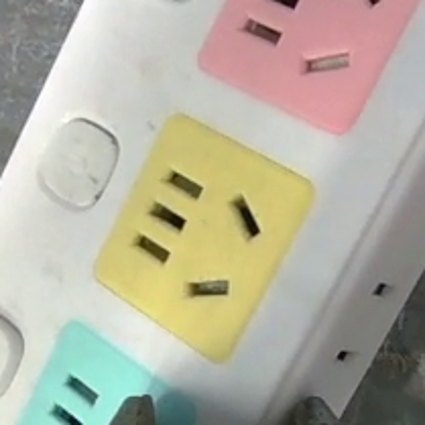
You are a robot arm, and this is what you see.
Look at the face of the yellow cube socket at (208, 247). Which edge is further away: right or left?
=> left
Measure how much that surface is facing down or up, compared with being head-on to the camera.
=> up by 8°
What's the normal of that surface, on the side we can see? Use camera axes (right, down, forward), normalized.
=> (-0.51, -0.15, -0.85)
